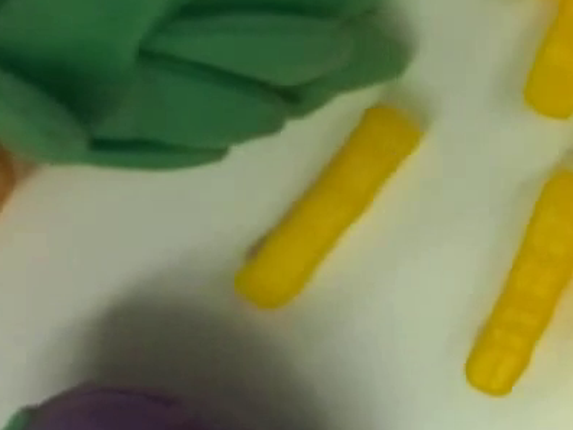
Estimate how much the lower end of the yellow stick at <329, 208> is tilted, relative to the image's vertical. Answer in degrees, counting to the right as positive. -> -38
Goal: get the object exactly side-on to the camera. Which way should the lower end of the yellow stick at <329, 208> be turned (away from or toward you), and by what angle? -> Turn it toward me by 21 degrees
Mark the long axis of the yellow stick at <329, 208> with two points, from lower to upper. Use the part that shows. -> <253, 304> and <403, 113>
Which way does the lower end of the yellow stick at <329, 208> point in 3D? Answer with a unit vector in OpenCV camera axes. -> [-0.55, 0.74, 0.38]
